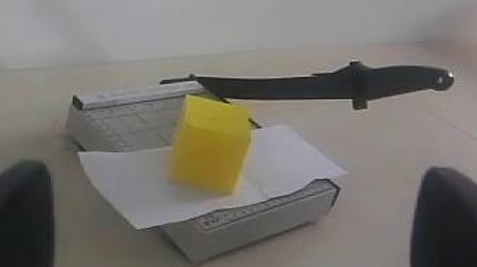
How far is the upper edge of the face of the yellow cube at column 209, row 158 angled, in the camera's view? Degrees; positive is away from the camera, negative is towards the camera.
-31
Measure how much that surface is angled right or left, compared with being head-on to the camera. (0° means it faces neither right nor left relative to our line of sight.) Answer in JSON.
{"direction": "none", "degrees": 0}
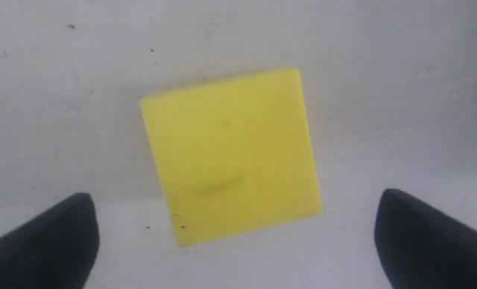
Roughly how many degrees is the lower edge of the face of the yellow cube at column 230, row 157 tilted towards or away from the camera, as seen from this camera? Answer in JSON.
{"direction": "away", "degrees": 8}
